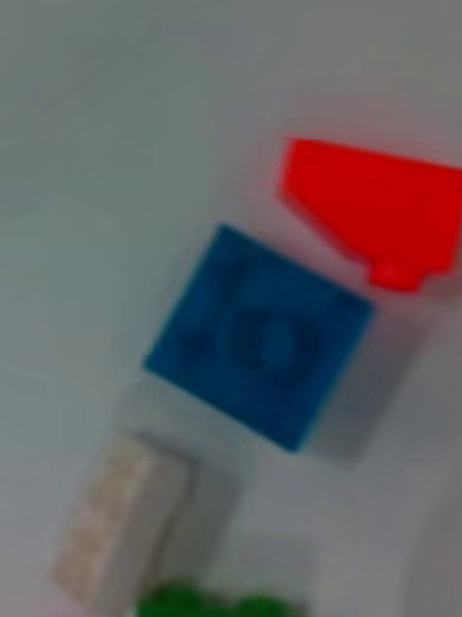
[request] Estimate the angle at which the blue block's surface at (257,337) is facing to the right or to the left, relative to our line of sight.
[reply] 5 degrees right.
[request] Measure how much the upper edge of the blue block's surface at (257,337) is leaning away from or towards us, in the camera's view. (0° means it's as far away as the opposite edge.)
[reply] 0 degrees.
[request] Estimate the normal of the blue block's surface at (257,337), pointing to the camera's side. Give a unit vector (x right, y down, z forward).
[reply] [0.06, -0.03, -1.00]
